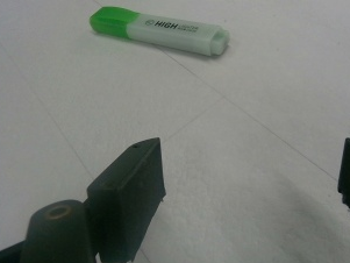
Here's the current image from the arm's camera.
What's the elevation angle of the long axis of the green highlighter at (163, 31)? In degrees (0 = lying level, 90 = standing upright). 1°.
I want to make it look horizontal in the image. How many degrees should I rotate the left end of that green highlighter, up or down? Turn it down by 11°.
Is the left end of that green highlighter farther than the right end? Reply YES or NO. YES
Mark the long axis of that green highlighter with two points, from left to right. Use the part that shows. (89, 17) and (227, 44)
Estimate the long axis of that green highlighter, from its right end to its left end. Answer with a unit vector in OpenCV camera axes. (-0.84, -0.27, 0.46)
